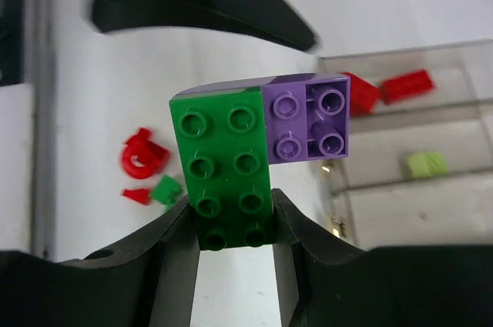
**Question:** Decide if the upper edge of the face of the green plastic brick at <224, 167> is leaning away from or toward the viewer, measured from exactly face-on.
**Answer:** Toward

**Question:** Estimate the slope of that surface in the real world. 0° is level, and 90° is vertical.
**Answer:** 36°

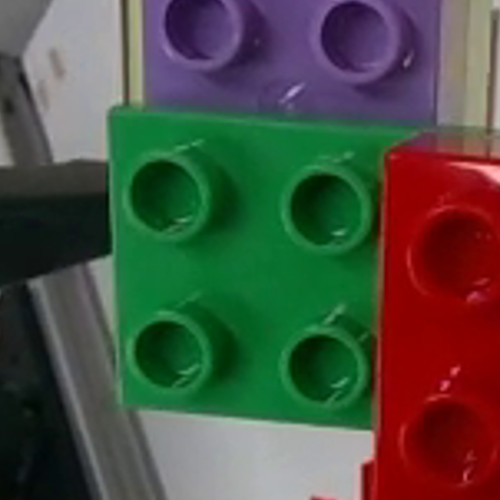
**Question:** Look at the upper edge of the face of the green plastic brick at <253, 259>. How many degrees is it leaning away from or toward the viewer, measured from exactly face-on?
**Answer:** Toward by 8°

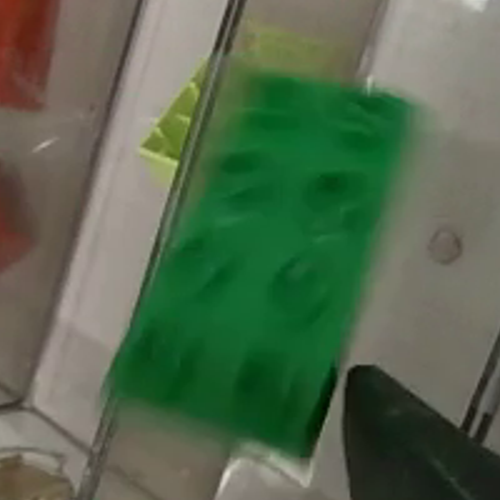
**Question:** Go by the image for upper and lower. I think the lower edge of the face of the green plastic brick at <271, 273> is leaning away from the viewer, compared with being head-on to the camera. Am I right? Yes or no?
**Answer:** No

